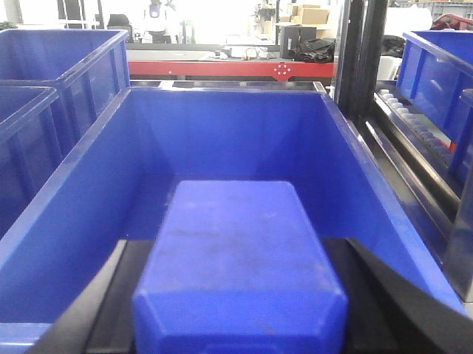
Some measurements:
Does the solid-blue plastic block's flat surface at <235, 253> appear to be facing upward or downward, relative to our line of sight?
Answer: upward
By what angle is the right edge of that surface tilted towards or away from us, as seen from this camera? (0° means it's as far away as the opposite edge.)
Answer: away from us by 2°
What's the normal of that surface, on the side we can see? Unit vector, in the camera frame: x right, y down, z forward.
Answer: (0.02, -0.90, -0.43)
